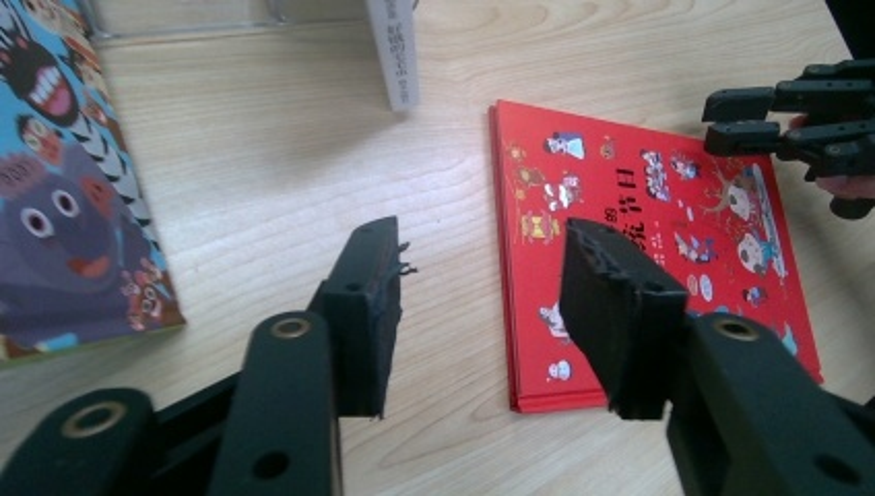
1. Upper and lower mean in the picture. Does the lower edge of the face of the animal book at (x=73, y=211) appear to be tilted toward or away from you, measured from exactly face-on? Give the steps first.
Normal (right, down, forward): x=0.93, y=-0.35, z=0.07
Result: toward
